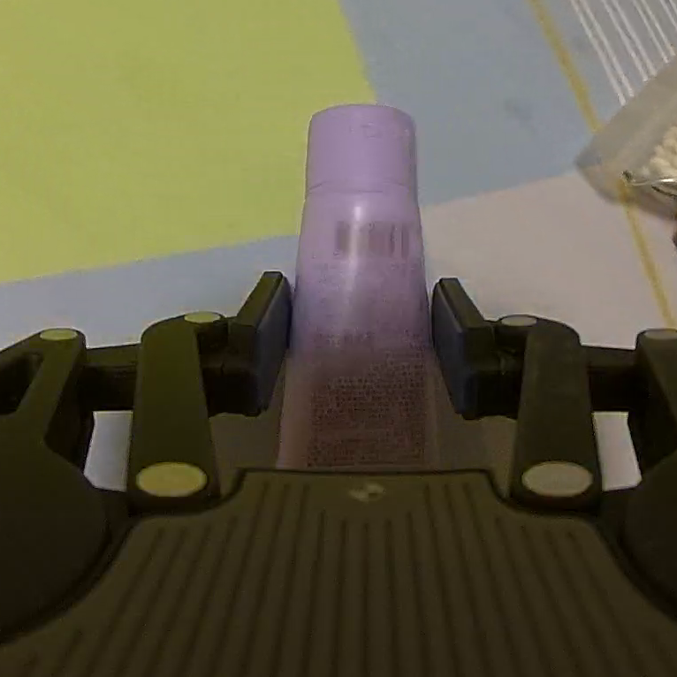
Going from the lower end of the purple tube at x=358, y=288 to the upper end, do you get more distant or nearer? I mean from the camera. more distant
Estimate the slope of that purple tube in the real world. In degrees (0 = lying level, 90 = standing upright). 8 degrees
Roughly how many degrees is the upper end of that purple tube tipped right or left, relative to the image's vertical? right by 2 degrees
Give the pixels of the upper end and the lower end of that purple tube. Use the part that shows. x=364, y=104 and x=352, y=470
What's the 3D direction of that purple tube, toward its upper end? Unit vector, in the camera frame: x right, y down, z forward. (0.04, -0.97, 0.24)
